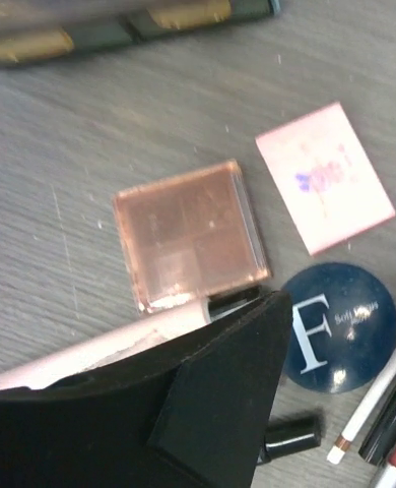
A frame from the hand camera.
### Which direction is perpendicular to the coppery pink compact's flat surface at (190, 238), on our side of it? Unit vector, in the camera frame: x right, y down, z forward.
(-0.36, -0.16, -0.92)

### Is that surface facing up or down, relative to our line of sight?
Up

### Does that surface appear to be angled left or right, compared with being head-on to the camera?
Left

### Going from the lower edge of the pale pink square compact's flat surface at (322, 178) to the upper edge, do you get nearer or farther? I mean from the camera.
Farther

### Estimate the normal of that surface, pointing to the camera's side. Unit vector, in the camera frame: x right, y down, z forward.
(-0.37, -0.17, -0.91)

